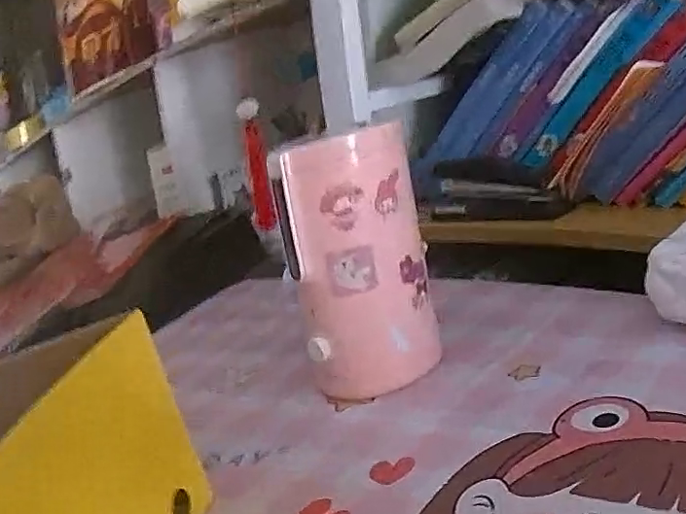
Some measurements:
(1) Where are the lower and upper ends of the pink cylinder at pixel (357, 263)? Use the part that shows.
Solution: (380, 395) and (342, 132)
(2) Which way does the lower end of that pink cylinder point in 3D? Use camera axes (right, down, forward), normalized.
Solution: [0.19, 0.95, 0.24]
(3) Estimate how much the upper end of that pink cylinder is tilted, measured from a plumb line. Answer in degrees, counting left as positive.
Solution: -3
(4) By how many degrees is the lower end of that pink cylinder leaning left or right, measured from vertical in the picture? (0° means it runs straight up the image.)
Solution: 8° right.
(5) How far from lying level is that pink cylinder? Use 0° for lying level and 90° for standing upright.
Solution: 87°.
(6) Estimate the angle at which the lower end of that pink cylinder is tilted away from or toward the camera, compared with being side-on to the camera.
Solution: 15° away from the camera.
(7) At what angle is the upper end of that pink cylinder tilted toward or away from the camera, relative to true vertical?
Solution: 1° away from the camera.
